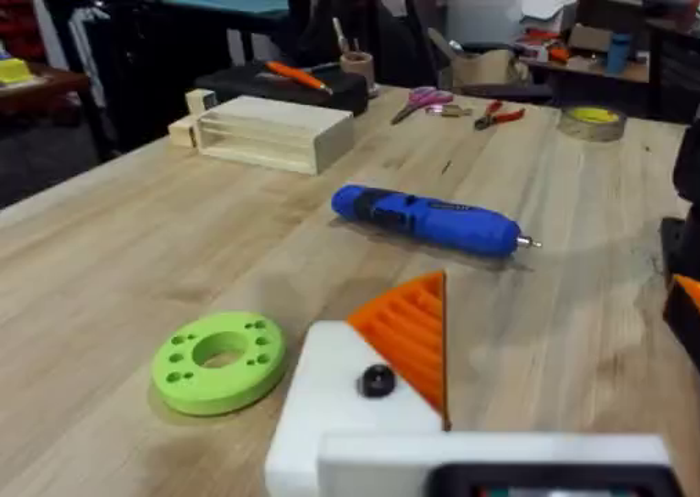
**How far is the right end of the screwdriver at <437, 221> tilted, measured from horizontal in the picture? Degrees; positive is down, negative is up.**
14

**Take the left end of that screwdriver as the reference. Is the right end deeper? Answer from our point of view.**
no

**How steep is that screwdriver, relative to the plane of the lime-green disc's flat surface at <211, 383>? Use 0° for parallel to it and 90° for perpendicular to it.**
1°

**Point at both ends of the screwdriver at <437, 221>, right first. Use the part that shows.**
<540, 246> and <333, 195>

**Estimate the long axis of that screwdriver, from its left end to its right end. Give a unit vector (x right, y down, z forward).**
[0.83, 0.24, -0.50]

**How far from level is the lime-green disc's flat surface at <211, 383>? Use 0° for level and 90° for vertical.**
1°

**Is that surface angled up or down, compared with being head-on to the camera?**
up

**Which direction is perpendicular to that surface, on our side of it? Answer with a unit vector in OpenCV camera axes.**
[-0.06, -0.84, -0.55]

